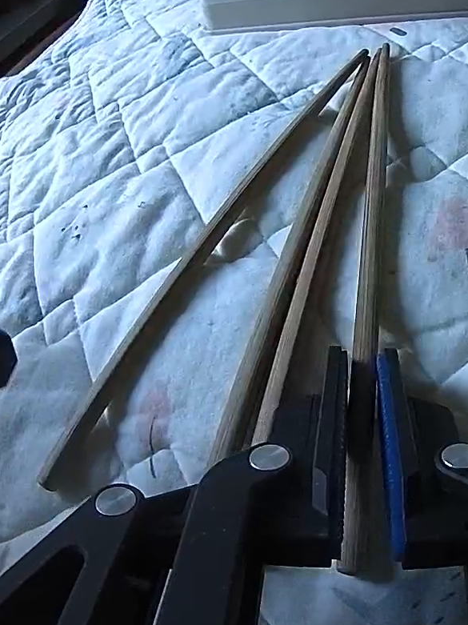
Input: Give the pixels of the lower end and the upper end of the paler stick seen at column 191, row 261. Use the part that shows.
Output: column 43, row 486 and column 363, row 47
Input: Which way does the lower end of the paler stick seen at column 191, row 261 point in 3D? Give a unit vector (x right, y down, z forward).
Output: x=-0.51, y=0.79, z=-0.34
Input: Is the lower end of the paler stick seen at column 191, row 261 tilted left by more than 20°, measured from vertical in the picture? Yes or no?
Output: Yes
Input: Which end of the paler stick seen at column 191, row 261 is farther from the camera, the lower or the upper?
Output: Upper
